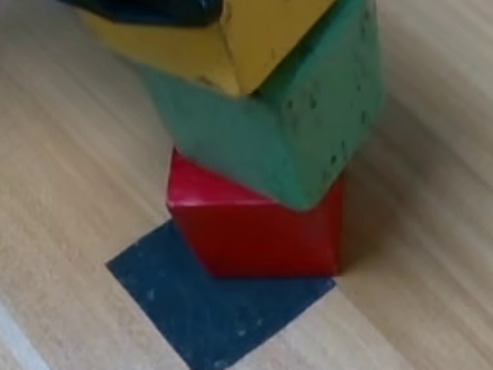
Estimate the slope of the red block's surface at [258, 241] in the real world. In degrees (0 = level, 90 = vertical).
88 deg
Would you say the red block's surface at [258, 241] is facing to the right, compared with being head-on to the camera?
no
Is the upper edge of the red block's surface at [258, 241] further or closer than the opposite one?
closer
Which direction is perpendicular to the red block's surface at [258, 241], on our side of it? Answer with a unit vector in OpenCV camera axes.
(-0.11, 0.81, -0.58)
